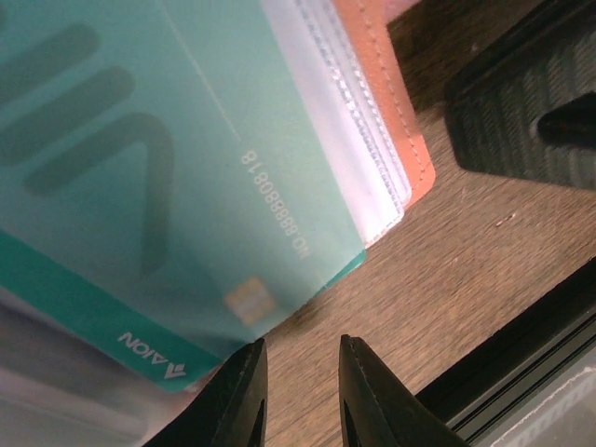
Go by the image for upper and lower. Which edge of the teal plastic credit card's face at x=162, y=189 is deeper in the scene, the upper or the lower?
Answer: lower
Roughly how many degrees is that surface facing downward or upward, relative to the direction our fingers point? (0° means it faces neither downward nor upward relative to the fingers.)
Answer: 6° down
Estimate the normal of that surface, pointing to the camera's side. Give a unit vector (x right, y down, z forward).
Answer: (0.42, 0.46, -0.78)
